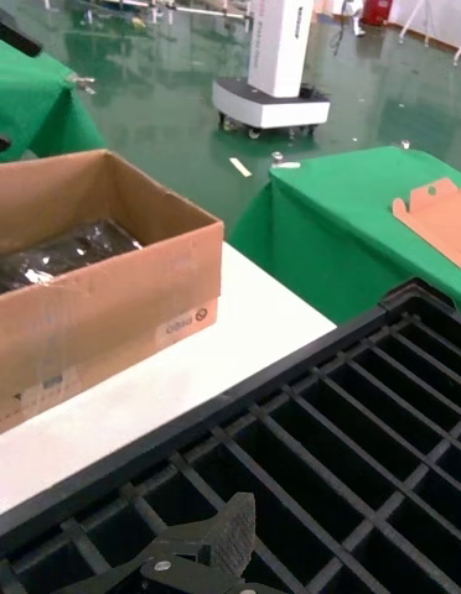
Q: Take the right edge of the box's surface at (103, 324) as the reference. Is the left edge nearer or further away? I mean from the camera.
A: nearer
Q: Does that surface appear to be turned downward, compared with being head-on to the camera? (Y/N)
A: Y
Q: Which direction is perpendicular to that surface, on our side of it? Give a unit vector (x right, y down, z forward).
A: (0.60, 0.52, -0.60)
